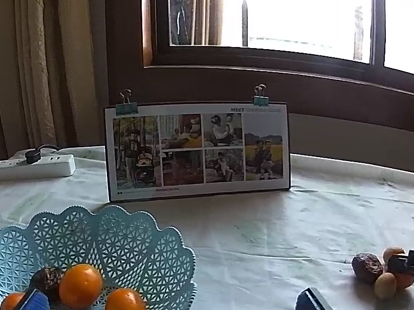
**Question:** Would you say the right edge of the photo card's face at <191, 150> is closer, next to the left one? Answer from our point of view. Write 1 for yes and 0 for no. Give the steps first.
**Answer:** Normal (right, down, forward): (0.23, 0.02, -0.97)
Result: 0

